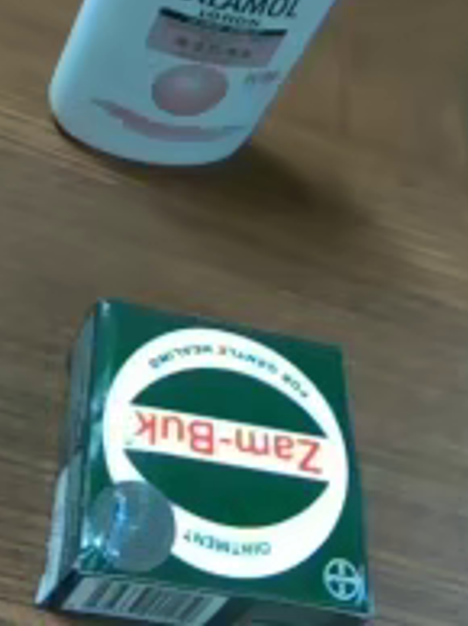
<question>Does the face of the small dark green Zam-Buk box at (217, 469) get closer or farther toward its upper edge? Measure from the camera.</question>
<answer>farther</answer>
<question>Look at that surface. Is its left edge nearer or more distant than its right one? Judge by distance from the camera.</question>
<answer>nearer</answer>
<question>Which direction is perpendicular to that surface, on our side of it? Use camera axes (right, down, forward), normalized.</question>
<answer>(0.33, -0.49, -0.81)</answer>
